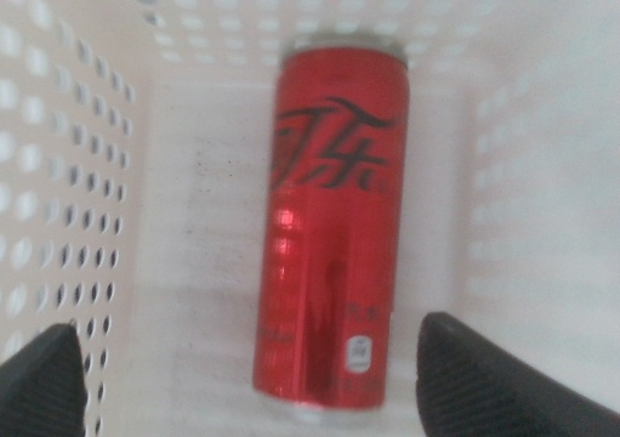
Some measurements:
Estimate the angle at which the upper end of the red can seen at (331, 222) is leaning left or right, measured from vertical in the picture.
Right by 4 degrees.
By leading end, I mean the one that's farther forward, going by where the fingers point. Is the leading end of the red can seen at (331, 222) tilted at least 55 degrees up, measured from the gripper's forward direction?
Yes.
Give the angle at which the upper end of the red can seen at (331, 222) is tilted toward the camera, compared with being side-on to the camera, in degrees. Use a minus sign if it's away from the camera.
-5
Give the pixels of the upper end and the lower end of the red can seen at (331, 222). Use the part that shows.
(344, 35) and (318, 409)
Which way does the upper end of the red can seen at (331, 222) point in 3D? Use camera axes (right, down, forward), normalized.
x=0.07, y=-0.99, z=0.09
